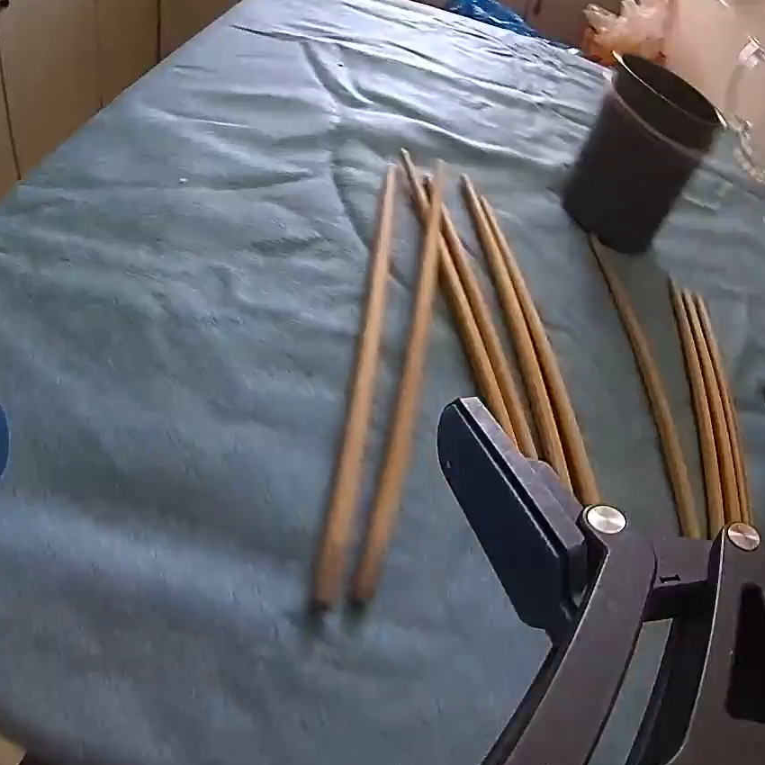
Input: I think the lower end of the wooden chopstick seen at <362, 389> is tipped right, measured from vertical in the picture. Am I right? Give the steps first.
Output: Ends: lower <317, 607>; upper <390, 165>
Result: no
